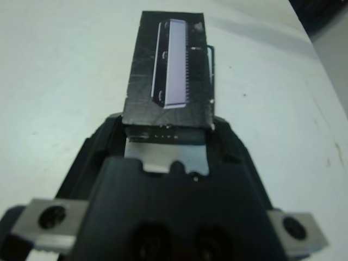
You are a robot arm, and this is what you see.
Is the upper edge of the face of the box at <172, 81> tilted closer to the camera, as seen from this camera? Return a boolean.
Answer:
False
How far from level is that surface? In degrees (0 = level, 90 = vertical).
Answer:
11°.
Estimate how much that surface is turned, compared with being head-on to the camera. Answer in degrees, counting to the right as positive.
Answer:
2
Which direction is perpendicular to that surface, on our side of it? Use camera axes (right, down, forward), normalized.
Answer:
x=0.04, y=-0.43, z=-0.90
